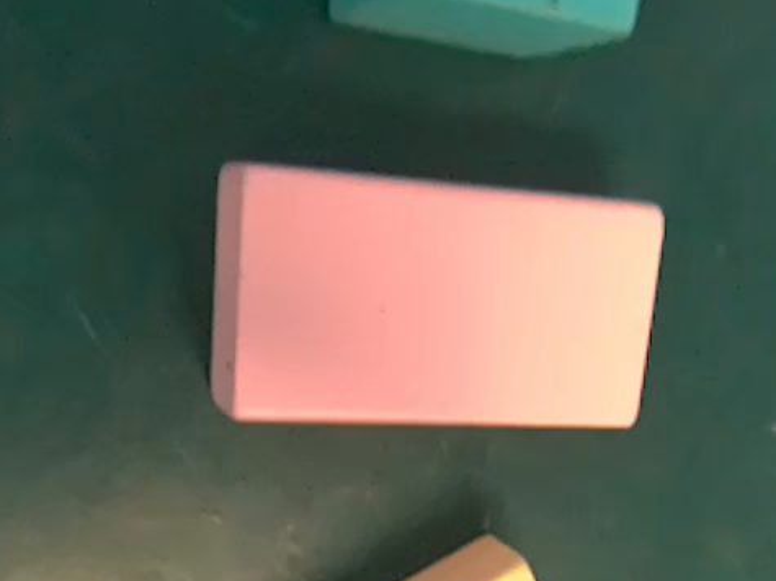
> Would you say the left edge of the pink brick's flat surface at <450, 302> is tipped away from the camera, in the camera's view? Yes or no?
no
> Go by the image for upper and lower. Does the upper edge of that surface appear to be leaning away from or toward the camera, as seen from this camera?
toward
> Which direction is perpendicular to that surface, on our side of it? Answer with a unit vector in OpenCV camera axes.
(0.34, 0.13, -0.93)
